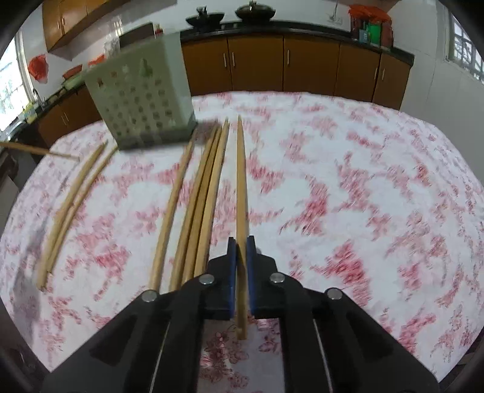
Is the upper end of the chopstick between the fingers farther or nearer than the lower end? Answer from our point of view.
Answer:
Farther
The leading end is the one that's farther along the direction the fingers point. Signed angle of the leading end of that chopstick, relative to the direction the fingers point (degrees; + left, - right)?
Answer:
0
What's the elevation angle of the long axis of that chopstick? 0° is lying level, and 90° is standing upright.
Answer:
3 degrees
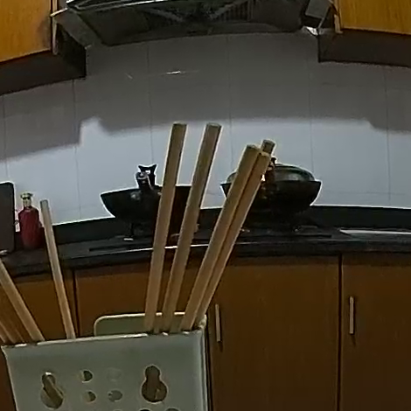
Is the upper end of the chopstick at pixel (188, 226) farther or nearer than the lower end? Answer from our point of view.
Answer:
Nearer
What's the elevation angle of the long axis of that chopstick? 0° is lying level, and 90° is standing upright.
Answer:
66 degrees
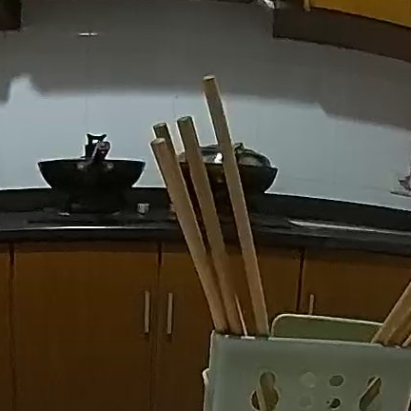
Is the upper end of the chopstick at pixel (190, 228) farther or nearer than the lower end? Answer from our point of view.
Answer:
Nearer
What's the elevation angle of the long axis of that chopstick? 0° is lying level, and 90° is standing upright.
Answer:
61 degrees
